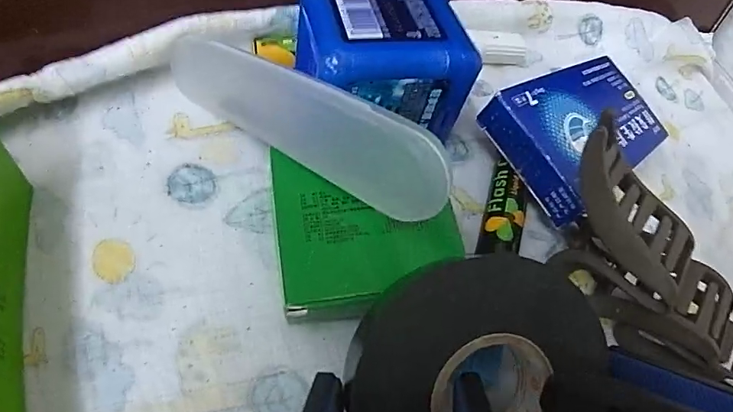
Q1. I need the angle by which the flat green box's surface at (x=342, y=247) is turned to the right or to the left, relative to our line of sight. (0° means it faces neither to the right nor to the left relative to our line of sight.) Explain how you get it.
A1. Normal (right, down, forward): x=0.11, y=-0.51, z=-0.86
Result: 4 deg right.

